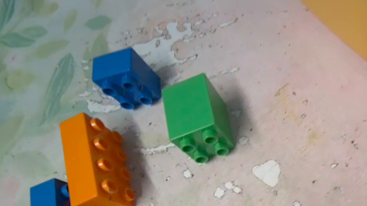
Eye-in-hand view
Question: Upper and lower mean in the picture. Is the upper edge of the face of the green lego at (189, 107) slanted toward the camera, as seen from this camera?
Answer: Nope

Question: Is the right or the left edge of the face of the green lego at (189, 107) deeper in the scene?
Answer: Left

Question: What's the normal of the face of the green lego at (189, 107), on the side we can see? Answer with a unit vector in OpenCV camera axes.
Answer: (-0.50, -0.52, -0.69)

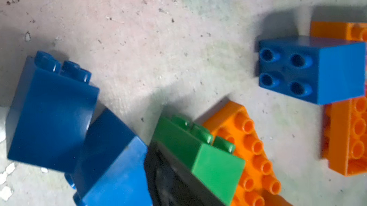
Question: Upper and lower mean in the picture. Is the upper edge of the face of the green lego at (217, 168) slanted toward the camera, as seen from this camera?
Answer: Yep

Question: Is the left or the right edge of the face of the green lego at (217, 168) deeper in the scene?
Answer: Right

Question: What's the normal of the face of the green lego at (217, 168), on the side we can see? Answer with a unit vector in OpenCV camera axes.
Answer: (0.64, 0.33, -0.70)

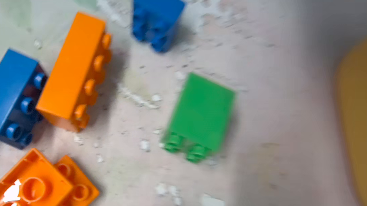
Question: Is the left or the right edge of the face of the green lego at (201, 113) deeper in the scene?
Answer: Right

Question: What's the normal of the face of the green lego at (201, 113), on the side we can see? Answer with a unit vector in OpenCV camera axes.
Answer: (0.25, -0.35, -0.90)

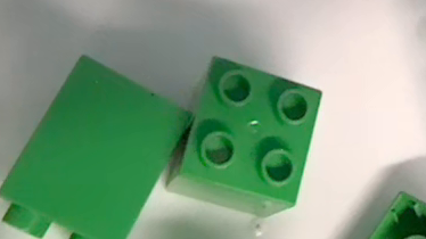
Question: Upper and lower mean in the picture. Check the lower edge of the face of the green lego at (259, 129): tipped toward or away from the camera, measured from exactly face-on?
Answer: Toward

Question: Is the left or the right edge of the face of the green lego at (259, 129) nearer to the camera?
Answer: Left

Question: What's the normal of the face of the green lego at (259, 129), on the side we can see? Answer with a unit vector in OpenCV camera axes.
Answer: (0.14, -0.16, -0.98)

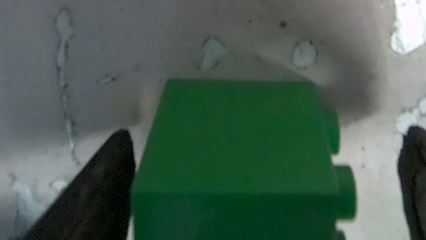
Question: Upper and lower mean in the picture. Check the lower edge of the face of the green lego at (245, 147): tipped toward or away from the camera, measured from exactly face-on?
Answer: Toward

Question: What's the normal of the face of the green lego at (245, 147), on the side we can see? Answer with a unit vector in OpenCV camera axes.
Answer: (-0.02, -0.78, -0.62)

